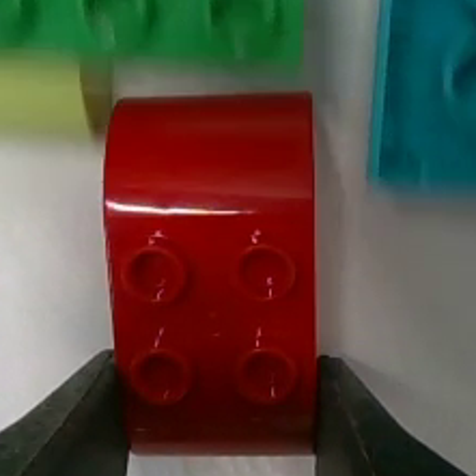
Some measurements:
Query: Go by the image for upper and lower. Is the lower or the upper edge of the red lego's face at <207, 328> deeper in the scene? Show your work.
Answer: Normal (right, down, forward): [-0.06, 0.34, -0.94]
Result: Lower.
